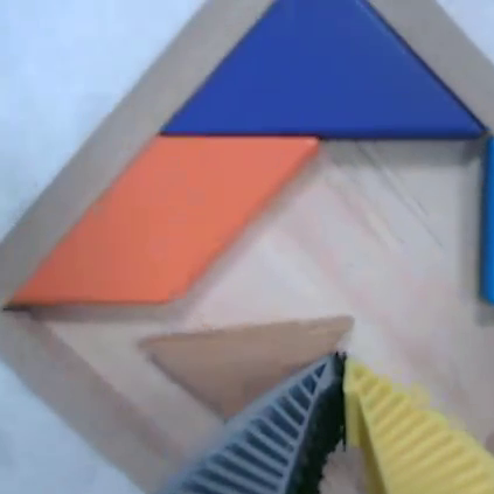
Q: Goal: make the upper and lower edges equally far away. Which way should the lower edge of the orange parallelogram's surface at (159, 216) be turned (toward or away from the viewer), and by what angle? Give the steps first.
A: Normal (right, down, forward): [-0.24, 0.08, -0.97]
Result: turn it 2° toward the viewer
